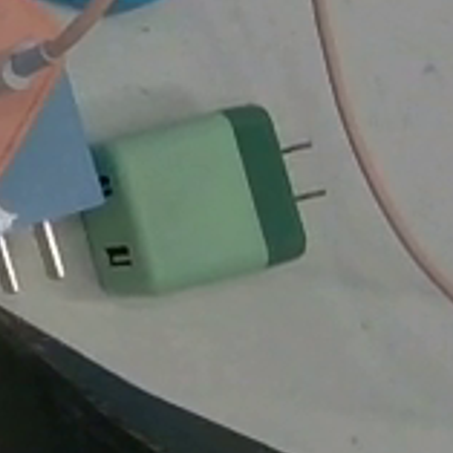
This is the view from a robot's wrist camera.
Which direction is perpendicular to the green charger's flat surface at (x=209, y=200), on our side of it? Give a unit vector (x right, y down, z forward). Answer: [0.54, -0.06, -0.84]
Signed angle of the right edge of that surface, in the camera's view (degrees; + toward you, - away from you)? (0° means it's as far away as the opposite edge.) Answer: -32
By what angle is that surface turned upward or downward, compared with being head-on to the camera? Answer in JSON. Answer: {"direction": "up", "degrees": 6}
